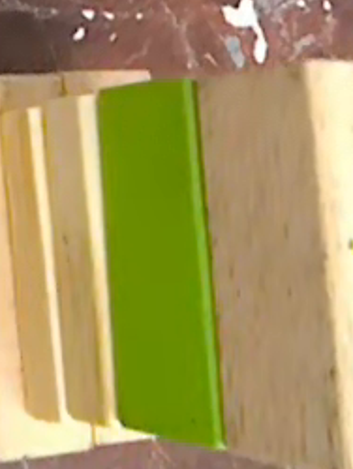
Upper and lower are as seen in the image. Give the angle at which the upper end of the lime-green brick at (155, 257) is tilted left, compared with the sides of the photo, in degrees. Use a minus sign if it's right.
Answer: 5
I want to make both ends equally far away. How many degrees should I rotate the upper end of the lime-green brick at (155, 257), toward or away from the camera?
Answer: 0 degrees
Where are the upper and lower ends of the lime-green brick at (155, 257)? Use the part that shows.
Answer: (139, 81) and (173, 446)
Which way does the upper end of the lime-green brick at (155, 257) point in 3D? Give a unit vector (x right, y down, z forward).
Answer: [-0.07, -1.00, 0.01]
